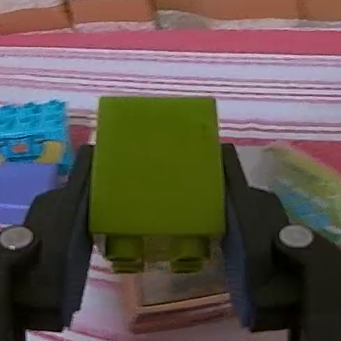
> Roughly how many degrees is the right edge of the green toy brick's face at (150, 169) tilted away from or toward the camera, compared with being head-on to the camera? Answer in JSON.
{"direction": "toward", "degrees": 2}
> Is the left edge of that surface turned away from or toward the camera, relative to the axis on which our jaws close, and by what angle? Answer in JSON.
{"direction": "away", "degrees": 2}
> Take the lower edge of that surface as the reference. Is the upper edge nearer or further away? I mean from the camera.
Further away
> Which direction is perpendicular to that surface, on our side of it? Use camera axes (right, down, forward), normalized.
[0.00, -0.38, -0.92]
